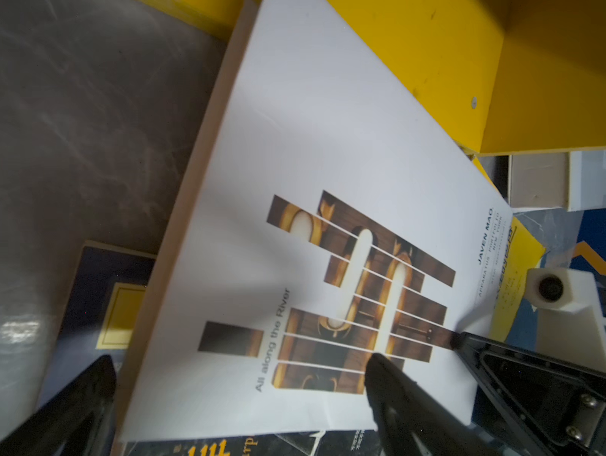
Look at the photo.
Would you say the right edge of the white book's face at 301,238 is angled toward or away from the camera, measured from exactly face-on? Away.
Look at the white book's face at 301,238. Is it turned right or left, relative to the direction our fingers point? Right.
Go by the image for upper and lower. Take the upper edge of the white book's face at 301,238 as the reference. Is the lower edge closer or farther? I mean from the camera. Farther.
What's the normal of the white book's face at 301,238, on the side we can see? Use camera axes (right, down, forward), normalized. (0.66, 0.14, -0.74)
